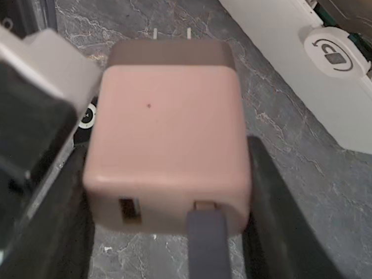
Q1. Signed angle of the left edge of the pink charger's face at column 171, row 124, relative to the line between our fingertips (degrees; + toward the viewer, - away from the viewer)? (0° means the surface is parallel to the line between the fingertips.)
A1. -5

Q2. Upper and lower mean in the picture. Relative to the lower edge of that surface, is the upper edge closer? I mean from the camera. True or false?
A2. false

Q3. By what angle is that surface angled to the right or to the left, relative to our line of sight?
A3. 4° left

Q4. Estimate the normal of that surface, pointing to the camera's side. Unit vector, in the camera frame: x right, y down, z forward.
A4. (-0.02, -0.46, -0.89)

